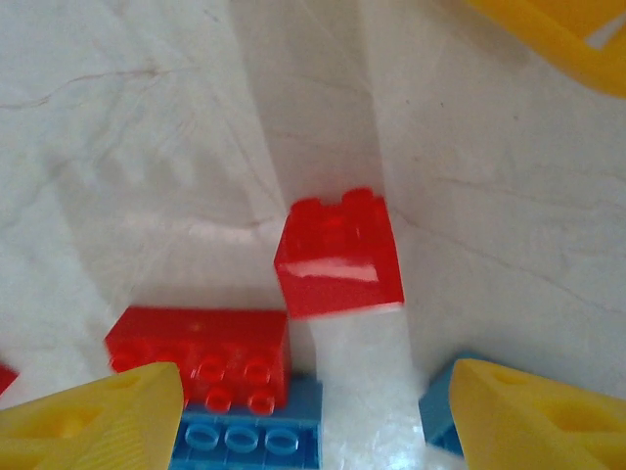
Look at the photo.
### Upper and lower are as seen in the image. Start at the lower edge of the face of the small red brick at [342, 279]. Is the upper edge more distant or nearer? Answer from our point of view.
nearer

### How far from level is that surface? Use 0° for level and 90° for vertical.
4 deg

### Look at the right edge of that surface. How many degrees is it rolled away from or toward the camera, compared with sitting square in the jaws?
toward by 1 deg

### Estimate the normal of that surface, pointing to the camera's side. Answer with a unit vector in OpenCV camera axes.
x=-0.02, y=0.43, z=-0.90

